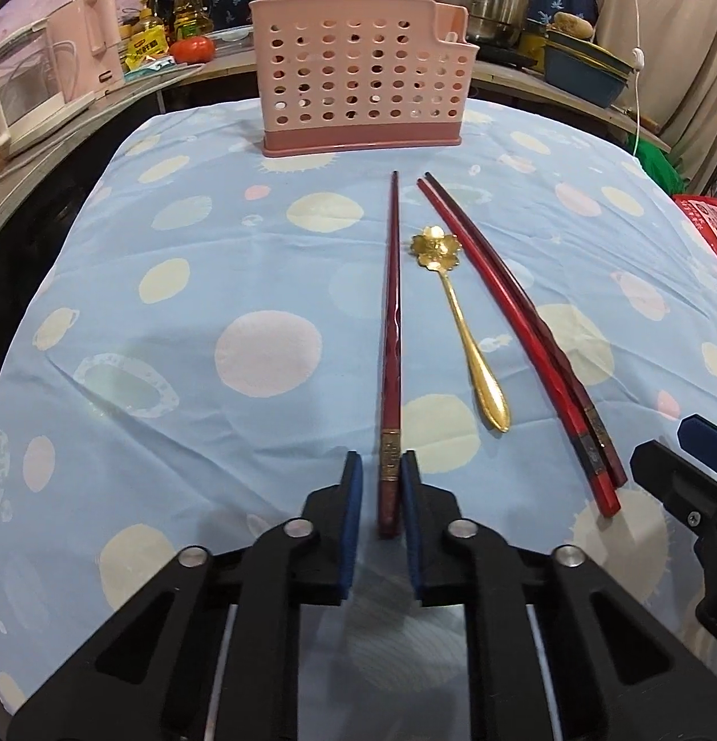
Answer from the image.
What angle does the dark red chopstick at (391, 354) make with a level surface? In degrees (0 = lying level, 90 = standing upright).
1°
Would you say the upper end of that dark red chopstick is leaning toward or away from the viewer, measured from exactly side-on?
away
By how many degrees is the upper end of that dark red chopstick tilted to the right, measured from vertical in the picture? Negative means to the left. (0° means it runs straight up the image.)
1
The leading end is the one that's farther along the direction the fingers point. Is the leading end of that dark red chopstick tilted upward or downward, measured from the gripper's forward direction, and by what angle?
up by 44°
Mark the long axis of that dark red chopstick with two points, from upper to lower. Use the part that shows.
(394, 171) and (387, 537)
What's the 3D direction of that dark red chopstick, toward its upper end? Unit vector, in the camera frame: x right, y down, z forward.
(0.07, -0.86, 0.51)
